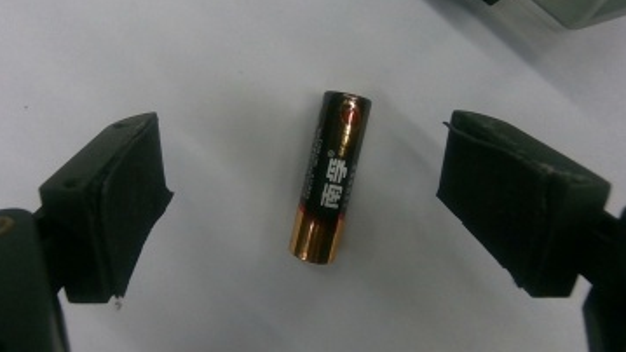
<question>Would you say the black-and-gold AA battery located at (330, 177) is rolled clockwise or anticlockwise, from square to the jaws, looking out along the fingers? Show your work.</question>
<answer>Ends: upper (349, 94); lower (310, 262)
Axis, lower to upper (right, down, forward): [0.22, -0.96, -0.16]
Fingers: [-0.10, -0.38, 0.92]
Result: Clockwise.</answer>
